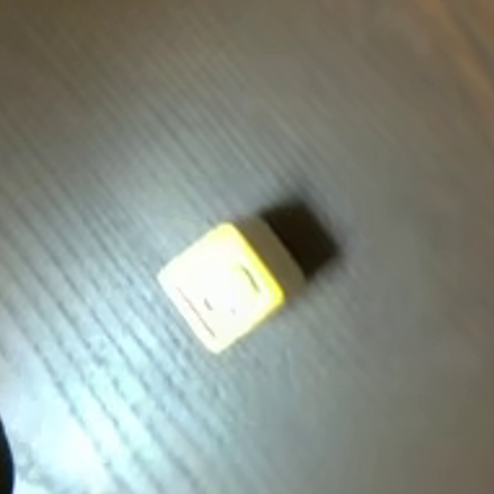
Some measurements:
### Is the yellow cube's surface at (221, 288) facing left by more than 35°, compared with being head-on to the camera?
no

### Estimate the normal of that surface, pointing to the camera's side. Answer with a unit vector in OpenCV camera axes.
(-0.26, 0.11, -0.96)

